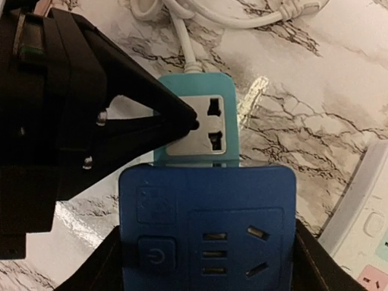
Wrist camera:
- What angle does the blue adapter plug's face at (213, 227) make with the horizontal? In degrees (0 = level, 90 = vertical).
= 2 deg
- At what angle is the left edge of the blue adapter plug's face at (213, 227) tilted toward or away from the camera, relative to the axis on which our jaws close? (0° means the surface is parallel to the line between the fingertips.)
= 1 deg away from the camera
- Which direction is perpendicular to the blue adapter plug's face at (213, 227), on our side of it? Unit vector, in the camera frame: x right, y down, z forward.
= x=-0.04, y=-0.05, z=-1.00
